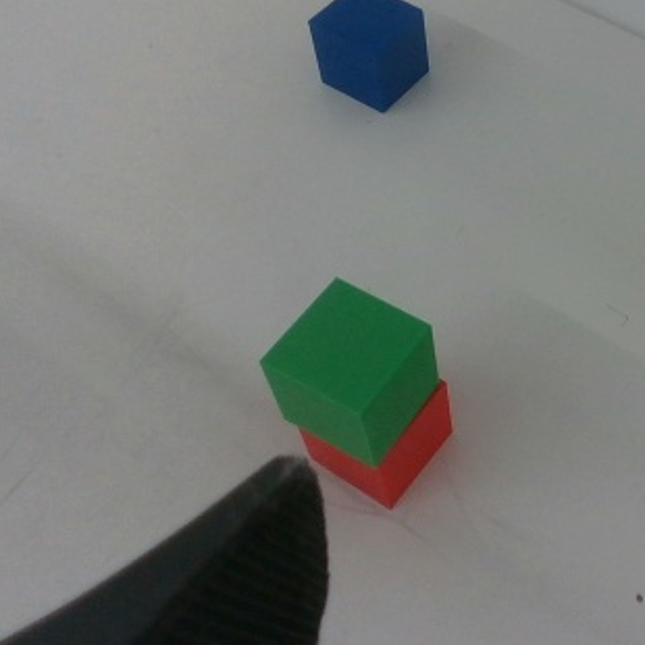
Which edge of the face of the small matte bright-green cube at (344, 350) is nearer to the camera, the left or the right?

The right edge.

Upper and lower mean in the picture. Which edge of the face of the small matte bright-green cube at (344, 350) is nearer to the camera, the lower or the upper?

The lower edge.

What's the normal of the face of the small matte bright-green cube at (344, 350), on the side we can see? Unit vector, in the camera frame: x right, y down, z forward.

(-0.15, -0.51, -0.85)

